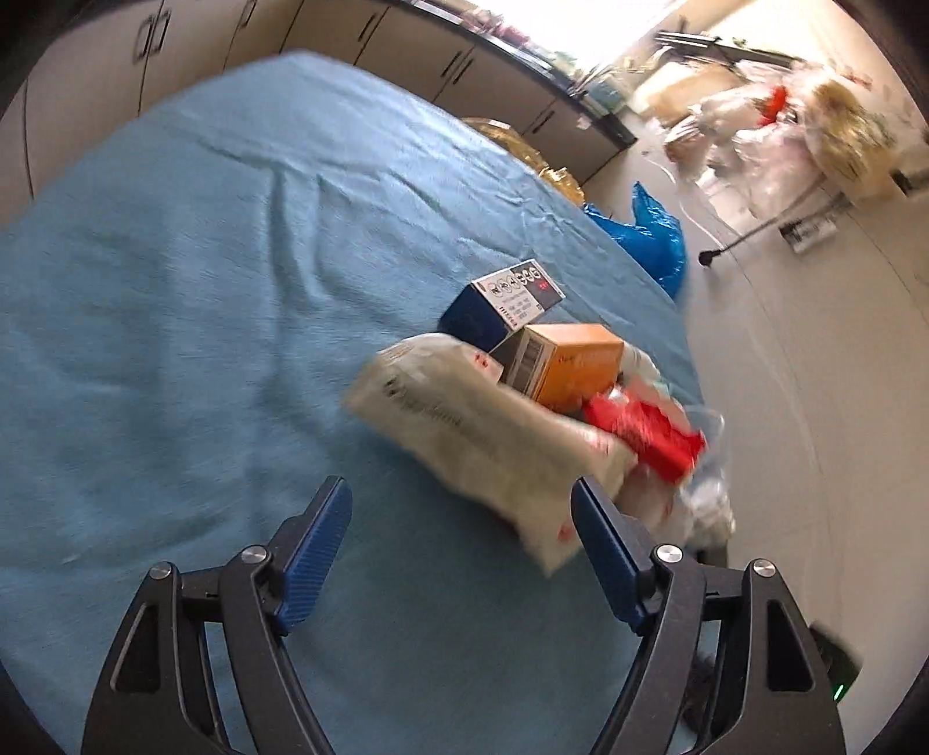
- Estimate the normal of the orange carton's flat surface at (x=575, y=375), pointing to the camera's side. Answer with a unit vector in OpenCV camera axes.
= (0.60, 0.37, -0.70)
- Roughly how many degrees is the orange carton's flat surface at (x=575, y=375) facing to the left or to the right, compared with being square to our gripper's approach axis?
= right by 37 deg
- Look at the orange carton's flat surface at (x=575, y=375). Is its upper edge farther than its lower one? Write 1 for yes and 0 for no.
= 0
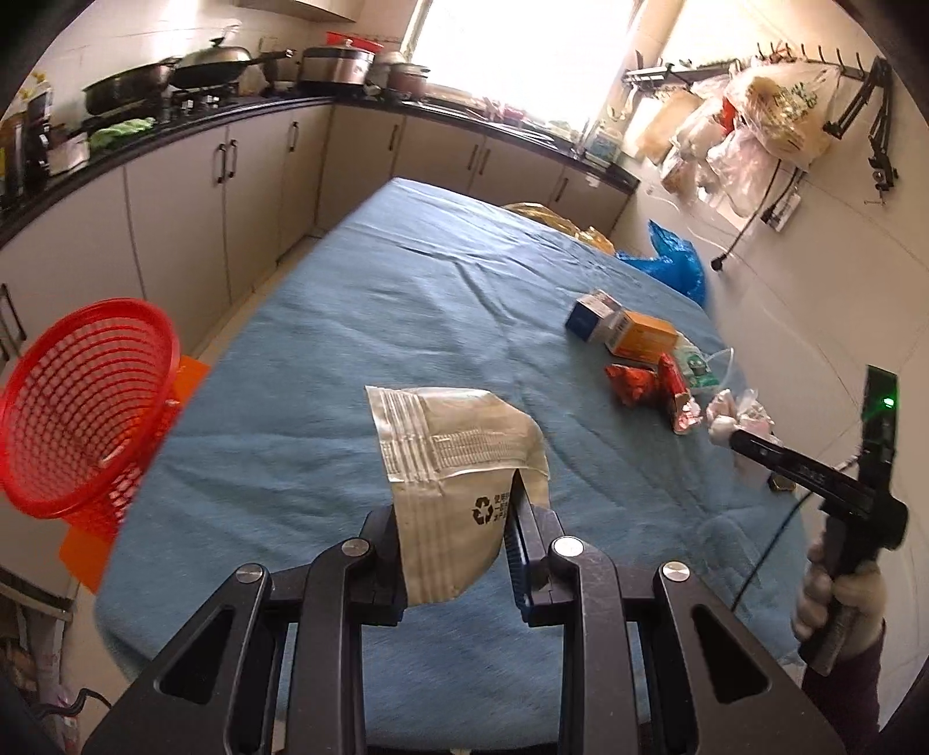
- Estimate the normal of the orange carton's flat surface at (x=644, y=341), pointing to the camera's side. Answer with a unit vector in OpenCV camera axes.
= (0.26, 0.61, -0.75)
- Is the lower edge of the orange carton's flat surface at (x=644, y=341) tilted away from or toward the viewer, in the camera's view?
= away
